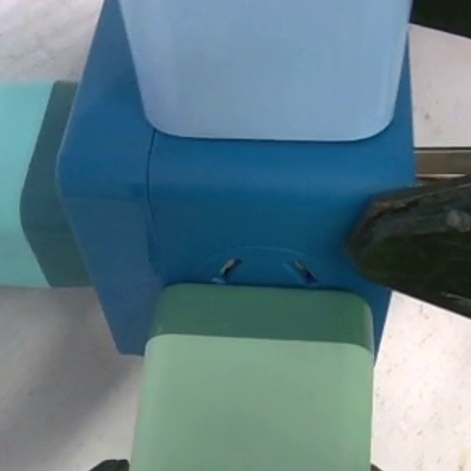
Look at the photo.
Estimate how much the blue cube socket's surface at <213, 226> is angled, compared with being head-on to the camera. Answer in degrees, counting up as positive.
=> -46
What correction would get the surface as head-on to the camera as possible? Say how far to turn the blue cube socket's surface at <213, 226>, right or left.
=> turn it 9 degrees right
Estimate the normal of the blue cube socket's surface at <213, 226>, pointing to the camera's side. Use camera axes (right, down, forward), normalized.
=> x=-0.10, y=0.72, z=-0.68
